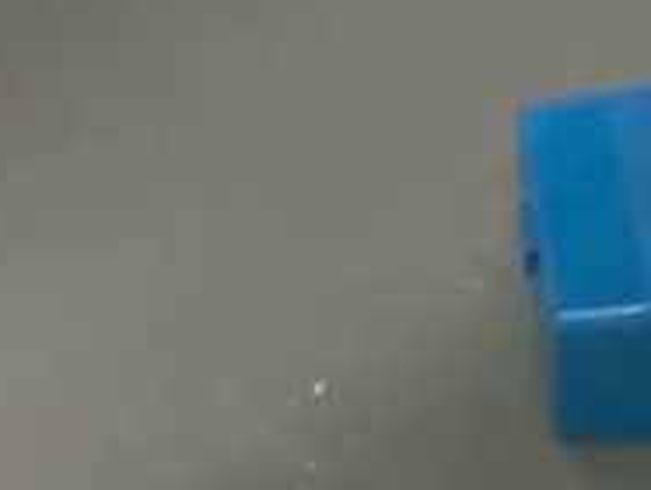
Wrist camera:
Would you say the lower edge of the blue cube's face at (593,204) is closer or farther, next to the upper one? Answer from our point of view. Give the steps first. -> Normal (right, down, forward): (-0.11, -0.52, -0.84)
Result: Closer.
